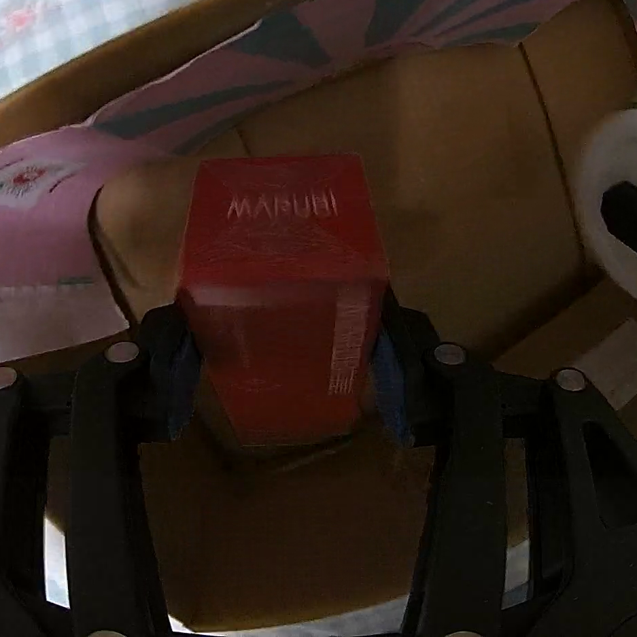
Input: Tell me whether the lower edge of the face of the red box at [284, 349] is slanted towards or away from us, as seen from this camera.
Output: away from us
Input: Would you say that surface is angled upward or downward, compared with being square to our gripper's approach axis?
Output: downward
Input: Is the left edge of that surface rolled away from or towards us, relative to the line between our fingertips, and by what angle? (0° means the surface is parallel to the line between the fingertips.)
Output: 0°
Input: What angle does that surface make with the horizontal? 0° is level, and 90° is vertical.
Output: 33°
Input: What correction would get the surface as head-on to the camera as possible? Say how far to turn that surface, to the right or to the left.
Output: 0°
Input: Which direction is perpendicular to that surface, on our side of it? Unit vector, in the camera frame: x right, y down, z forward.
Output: x=0.06, y=0.82, z=-0.56
